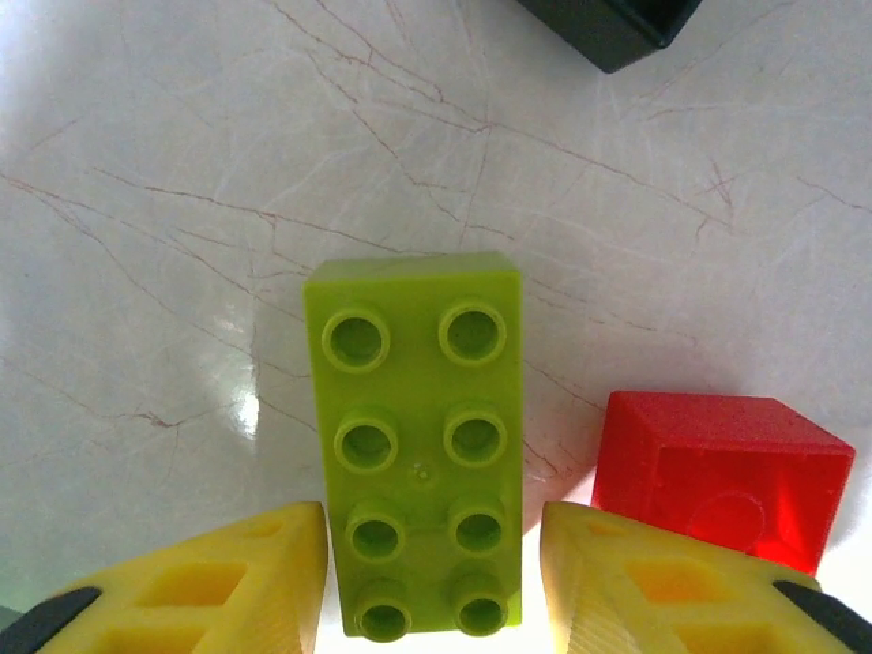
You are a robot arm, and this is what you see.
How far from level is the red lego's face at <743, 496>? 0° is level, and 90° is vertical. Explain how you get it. Normal (right, down, forward): [0.03, 0.26, -0.97]
Up: [0.04, 0.28, -0.96]
Result: 1 degree
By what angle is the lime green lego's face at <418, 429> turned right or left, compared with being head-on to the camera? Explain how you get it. Normal (right, down, forward): [0.05, 0.26, -0.96]
Result: Right by 1 degree
